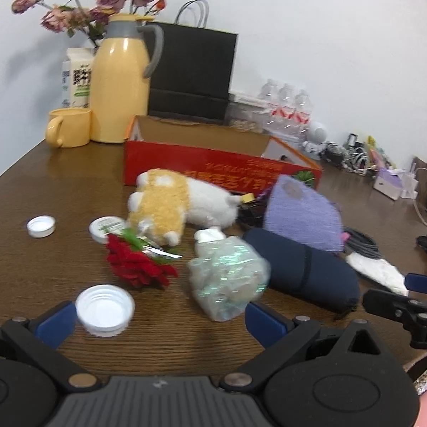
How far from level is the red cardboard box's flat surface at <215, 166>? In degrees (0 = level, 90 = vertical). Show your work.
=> Normal (right, down, forward): [0.19, 0.53, -0.83]
Up: [0.21, -0.86, -0.47]
Result: 88 degrees
